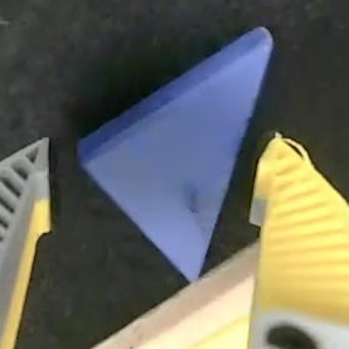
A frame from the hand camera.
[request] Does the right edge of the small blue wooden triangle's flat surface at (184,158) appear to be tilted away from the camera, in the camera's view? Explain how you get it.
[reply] Normal (right, down, forward): [0.16, 0.60, -0.78]
Result: Yes
